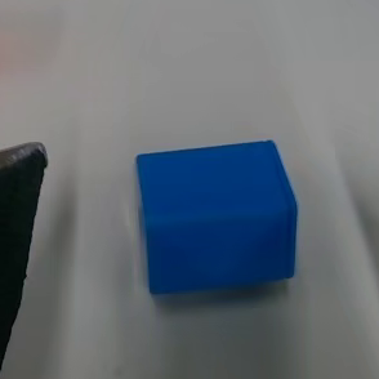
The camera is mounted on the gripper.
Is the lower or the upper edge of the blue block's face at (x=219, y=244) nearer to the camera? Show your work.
Normal (right, down, forward): (0.12, 0.58, -0.81)
Result: Upper
